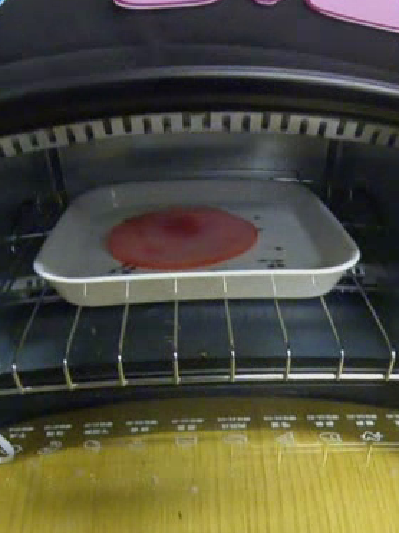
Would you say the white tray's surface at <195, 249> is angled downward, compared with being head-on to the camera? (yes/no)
No.
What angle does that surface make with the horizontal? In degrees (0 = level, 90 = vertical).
1°.
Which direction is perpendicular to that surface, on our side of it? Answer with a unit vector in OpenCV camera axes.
x=-0.06, y=-0.86, z=-0.51
